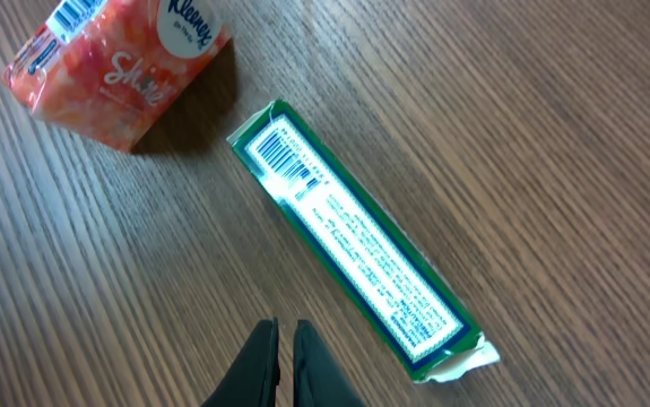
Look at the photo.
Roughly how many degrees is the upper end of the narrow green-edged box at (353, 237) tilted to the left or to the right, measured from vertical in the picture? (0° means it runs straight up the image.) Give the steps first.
Ends: upper (256, 113); lower (467, 382)
Result: To the left by 38°

